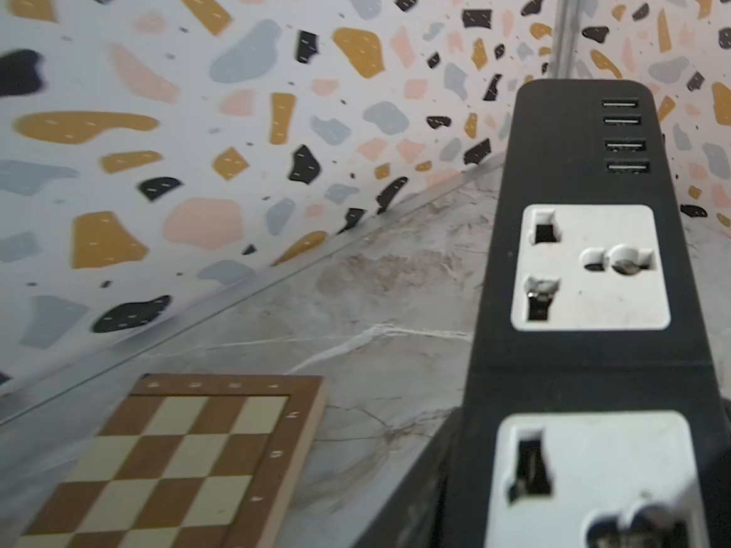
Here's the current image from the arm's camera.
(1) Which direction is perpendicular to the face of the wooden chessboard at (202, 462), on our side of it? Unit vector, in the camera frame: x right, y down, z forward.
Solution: (-0.13, -0.69, -0.71)
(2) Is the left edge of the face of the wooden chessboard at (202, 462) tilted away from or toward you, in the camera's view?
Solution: away from me
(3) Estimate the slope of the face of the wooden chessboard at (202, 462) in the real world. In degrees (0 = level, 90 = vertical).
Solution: 0 deg
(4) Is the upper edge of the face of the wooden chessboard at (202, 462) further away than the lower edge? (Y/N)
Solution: Y
